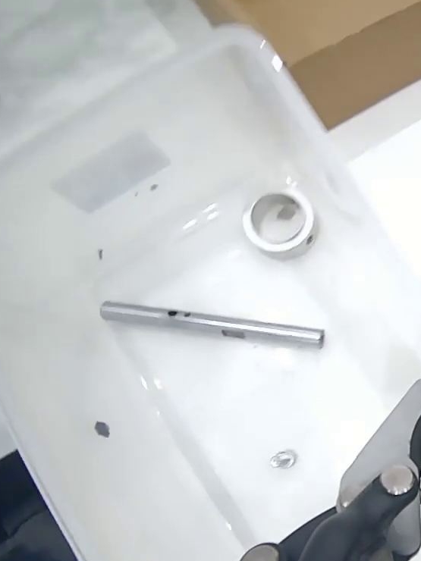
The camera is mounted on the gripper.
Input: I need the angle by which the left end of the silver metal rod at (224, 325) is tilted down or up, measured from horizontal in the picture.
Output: 8 deg up
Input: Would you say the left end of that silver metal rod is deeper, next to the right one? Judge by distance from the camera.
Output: yes
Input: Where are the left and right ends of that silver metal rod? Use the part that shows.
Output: (100, 308) and (324, 339)
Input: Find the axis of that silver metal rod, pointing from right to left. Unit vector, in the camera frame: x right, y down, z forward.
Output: [-0.86, -0.11, 0.50]
